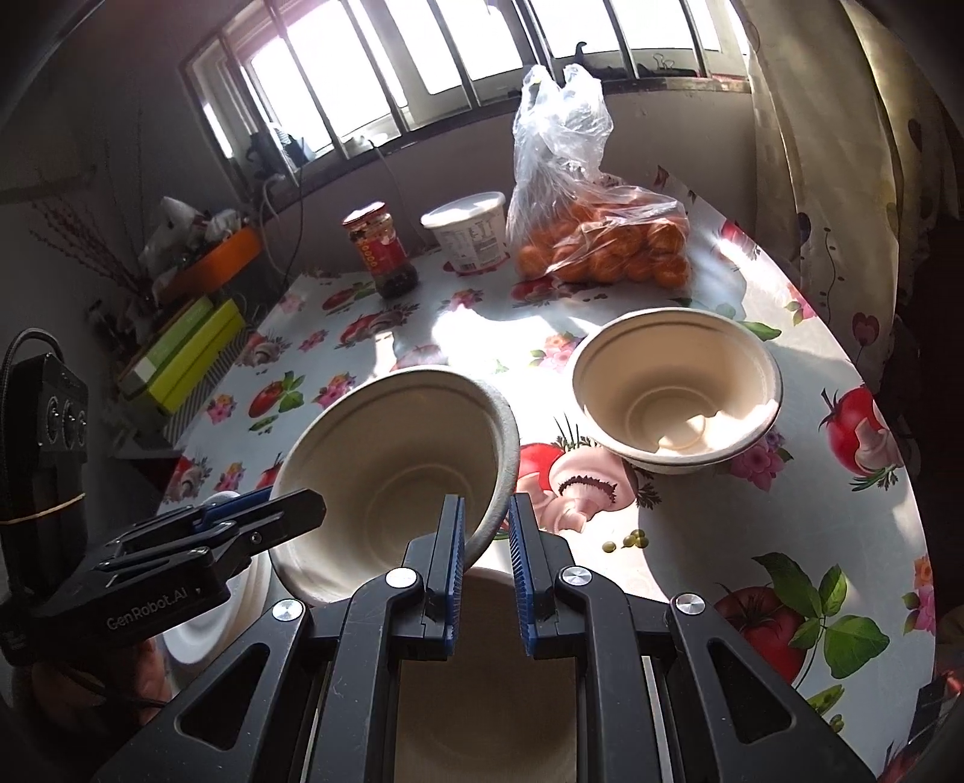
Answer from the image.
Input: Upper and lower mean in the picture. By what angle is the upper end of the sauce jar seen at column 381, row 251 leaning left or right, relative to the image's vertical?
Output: 25 degrees left
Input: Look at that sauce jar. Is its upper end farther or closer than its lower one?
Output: closer
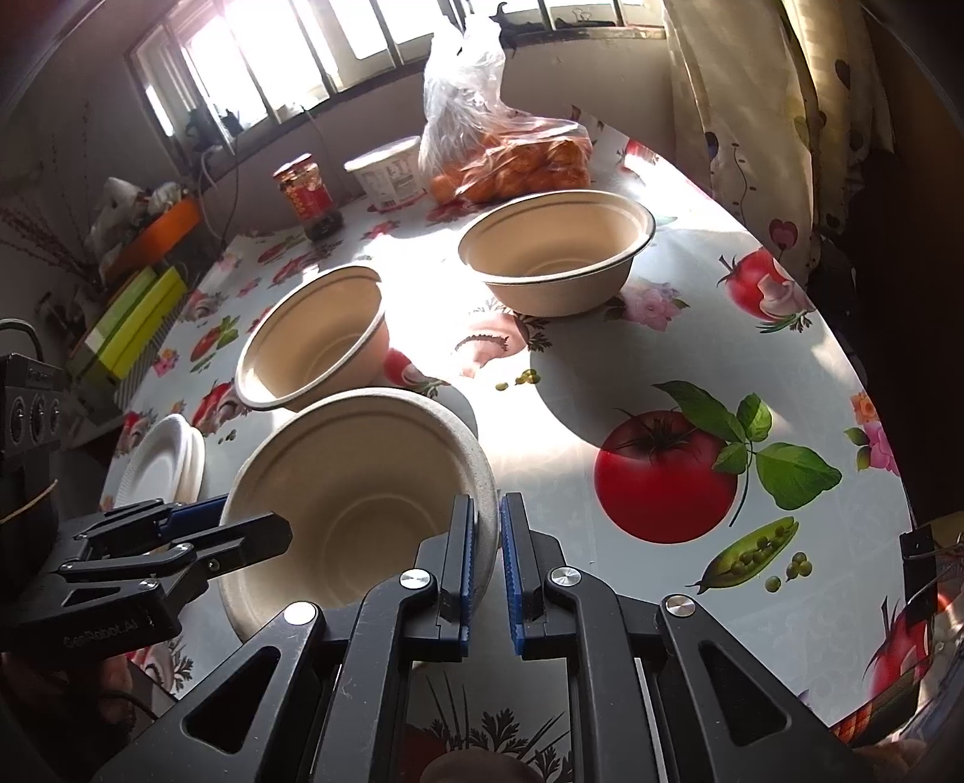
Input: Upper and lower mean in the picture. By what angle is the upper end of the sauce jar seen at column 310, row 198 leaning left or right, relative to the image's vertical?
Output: 26 degrees left
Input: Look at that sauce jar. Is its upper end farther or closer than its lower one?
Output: closer
